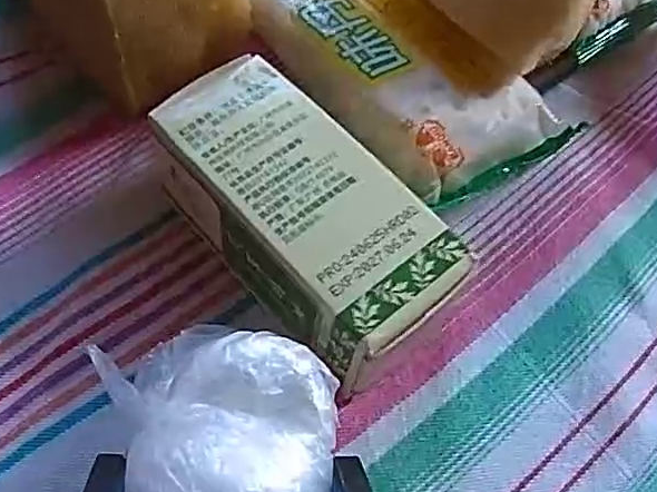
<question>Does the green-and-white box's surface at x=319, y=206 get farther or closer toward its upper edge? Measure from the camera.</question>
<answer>Farther.</answer>
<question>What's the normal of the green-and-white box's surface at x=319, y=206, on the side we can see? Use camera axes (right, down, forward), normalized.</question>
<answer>[0.08, -0.49, -0.87]</answer>
